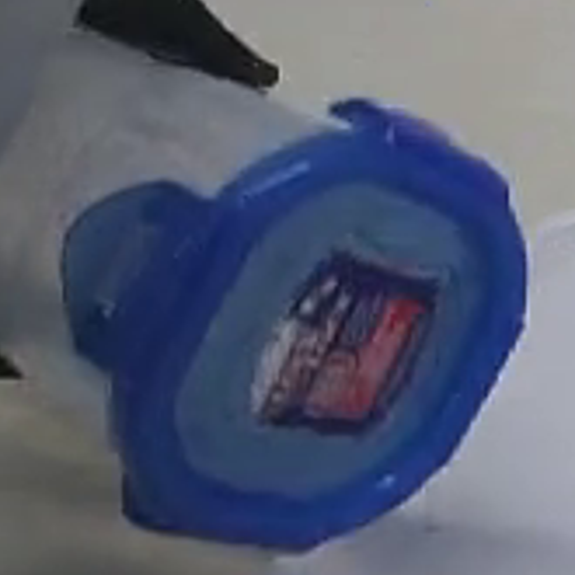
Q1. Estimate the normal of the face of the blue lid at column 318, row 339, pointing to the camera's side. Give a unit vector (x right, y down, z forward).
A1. (0.56, 0.41, -0.72)

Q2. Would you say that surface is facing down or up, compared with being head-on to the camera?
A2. Down

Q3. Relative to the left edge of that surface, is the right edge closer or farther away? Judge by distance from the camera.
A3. Farther away

